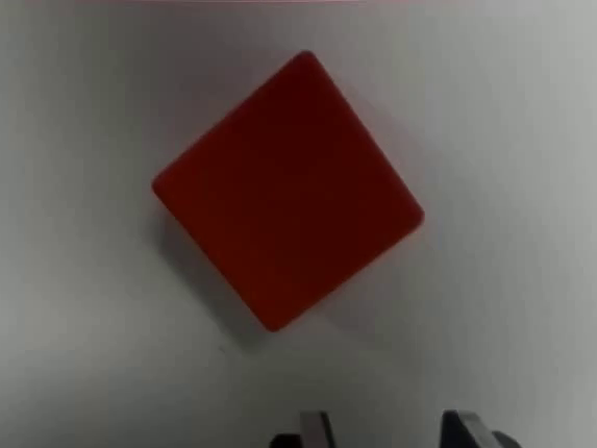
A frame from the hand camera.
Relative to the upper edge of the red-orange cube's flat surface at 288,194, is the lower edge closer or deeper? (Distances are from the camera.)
deeper
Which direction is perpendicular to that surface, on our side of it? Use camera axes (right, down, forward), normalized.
(-0.02, 0.23, -0.97)
